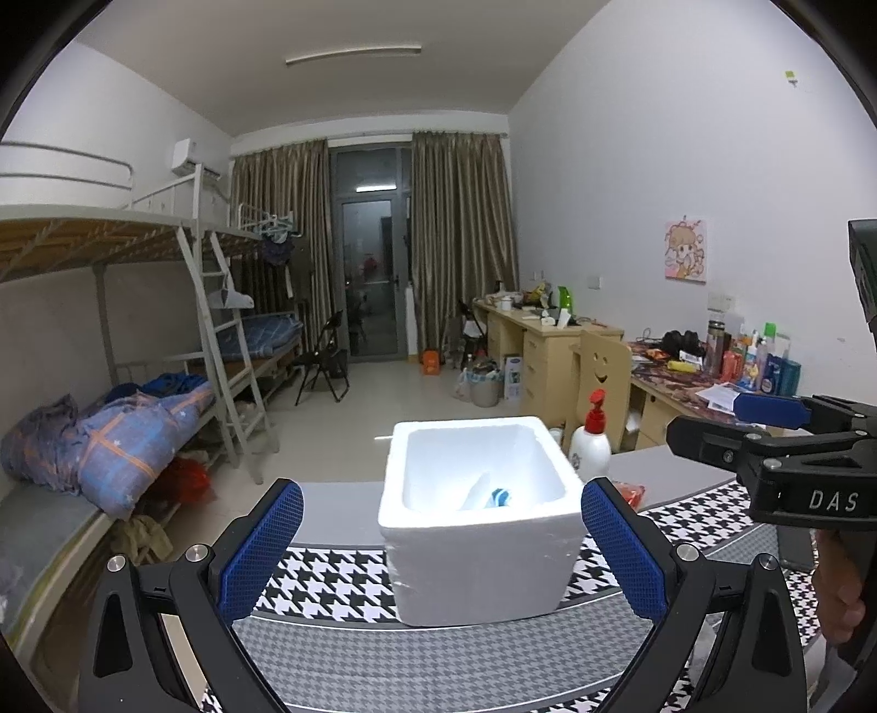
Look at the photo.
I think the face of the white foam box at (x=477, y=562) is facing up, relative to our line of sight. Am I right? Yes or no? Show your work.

Normal (right, down, forward): [0.03, 0.26, -0.97]
Result: No.

